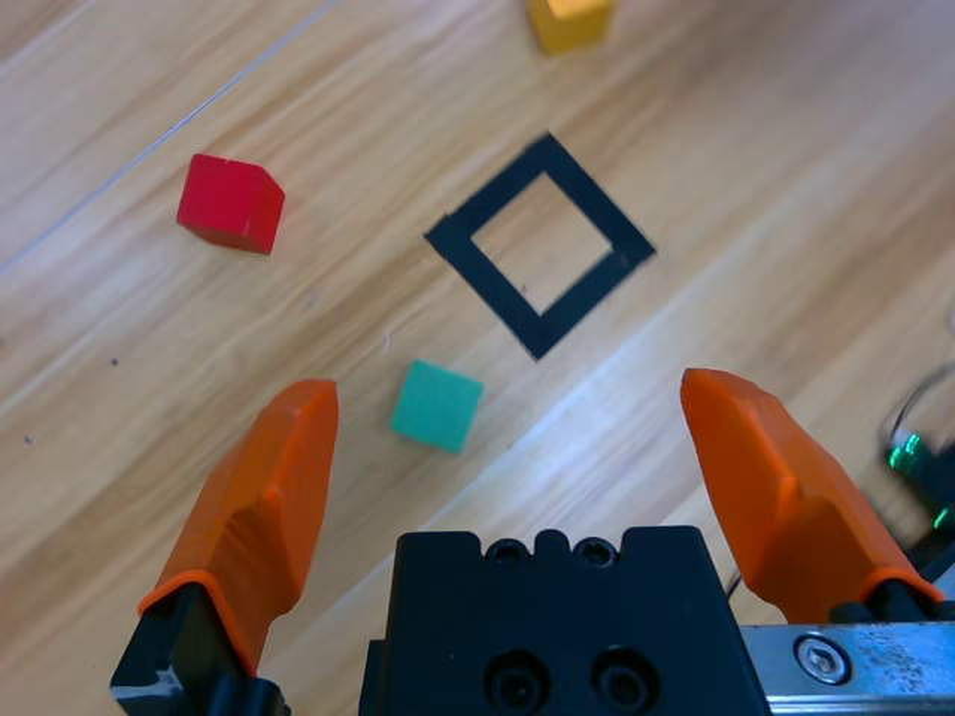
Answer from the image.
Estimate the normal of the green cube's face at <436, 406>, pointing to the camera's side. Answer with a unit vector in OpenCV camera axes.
x=-0.01, y=-0.11, z=-0.99
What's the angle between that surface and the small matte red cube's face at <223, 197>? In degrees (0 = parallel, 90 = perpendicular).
1°
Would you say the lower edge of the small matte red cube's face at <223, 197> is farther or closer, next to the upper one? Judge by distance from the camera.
closer
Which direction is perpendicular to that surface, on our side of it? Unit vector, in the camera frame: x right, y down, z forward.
x=0.00, y=-0.08, z=-1.00
